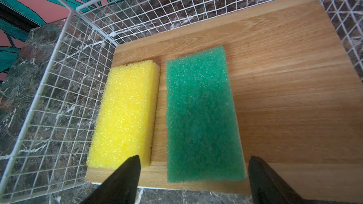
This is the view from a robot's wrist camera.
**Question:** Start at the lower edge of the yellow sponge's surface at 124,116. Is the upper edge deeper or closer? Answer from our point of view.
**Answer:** deeper

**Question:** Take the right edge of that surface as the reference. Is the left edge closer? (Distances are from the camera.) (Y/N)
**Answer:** N

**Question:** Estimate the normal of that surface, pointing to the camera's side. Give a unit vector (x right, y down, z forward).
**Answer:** (-0.39, -0.26, -0.89)

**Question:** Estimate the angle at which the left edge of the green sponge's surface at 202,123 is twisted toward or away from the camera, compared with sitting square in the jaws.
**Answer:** 19° away from the camera

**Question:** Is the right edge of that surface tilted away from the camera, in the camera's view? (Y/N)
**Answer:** N

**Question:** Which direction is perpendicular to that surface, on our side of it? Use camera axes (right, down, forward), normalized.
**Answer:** (-0.39, -0.26, -0.88)

